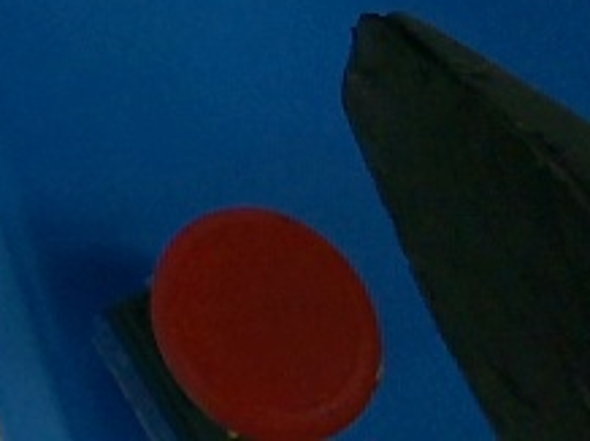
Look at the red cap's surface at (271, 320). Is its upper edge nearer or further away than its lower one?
further away

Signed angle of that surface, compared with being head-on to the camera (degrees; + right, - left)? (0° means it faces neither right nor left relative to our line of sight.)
16

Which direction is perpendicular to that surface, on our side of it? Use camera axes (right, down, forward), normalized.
[0.29, -0.31, -0.91]

